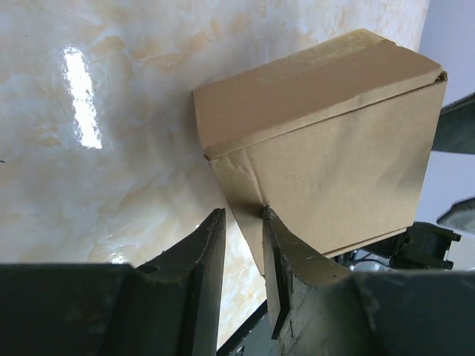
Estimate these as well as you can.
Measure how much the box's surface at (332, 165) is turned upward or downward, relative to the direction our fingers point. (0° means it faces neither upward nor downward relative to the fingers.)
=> Upward by 10 degrees.
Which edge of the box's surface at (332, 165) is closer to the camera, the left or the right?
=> The left edge.
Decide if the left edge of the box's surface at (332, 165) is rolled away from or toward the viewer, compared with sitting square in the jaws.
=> Toward the viewer.
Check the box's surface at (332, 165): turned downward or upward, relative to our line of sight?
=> Downward.
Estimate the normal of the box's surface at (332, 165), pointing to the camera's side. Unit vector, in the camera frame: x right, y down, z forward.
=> (0.19, 0.62, -0.76)
